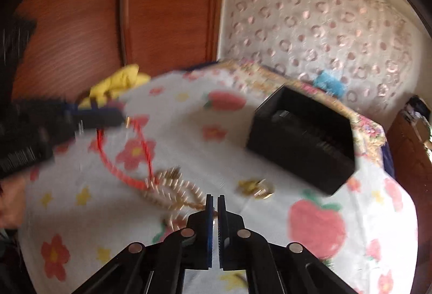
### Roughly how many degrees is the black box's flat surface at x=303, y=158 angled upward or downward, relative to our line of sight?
37 degrees downward.

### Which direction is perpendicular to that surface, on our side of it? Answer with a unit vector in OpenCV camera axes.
x=-0.57, y=0.55, z=-0.61

